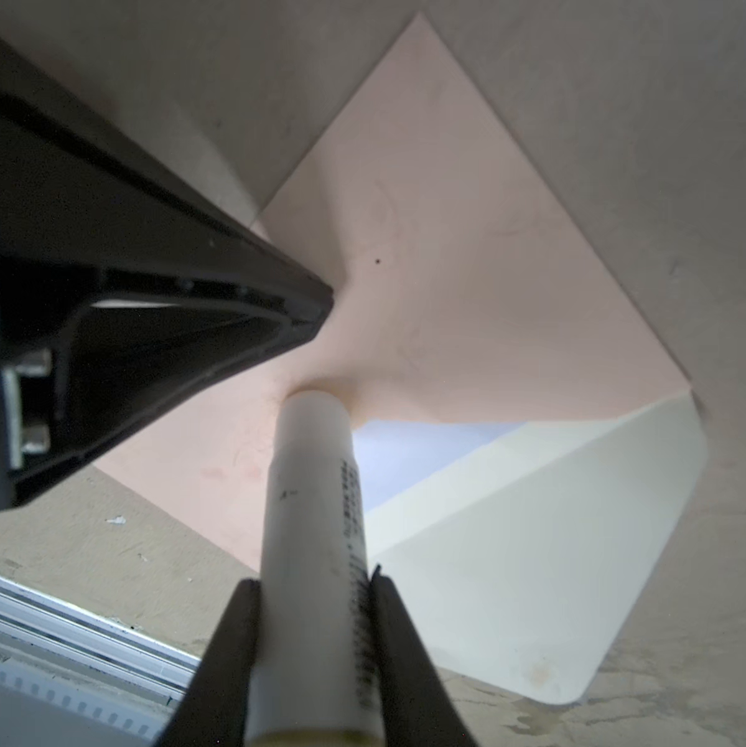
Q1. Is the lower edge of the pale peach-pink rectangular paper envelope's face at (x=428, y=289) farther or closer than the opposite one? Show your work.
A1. Normal (right, down, forward): x=-0.02, y=0.54, z=-0.84
Result: farther

